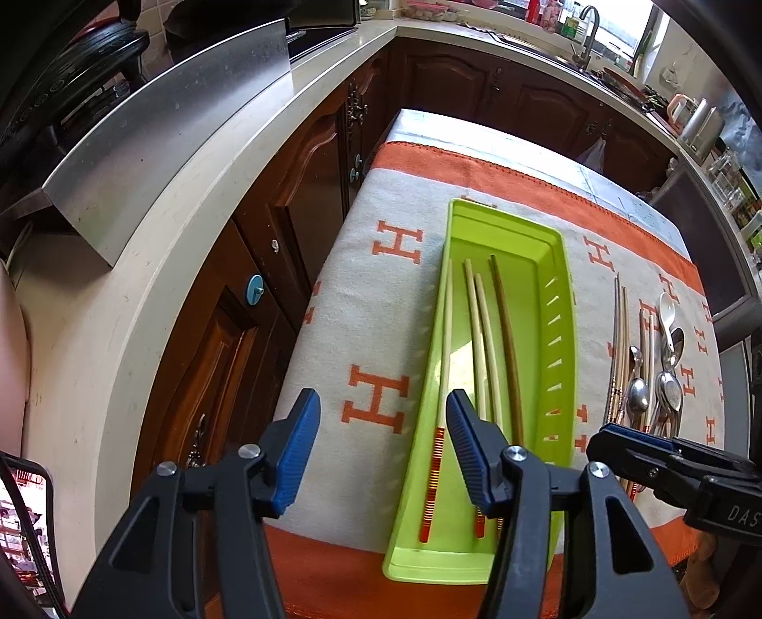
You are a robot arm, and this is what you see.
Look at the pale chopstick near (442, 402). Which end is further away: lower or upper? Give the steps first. Ends: upper (449, 260); lower (423, 542)
Axis, lower to upper (right, down, forward): x=0.13, y=-0.89, z=0.44
Result: The upper end.
